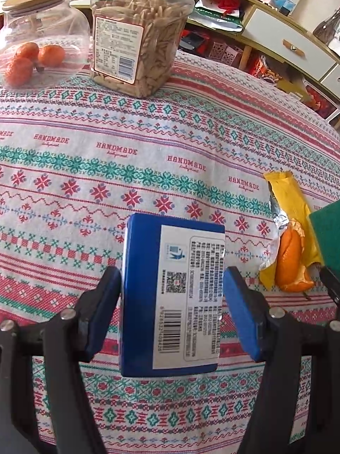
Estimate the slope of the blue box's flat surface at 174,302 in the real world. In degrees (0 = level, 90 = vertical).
3°
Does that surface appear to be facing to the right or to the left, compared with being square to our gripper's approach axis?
right
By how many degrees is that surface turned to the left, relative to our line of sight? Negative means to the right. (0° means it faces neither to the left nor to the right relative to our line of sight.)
-18
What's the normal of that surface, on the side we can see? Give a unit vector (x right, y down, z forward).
(0.28, -0.23, -0.93)
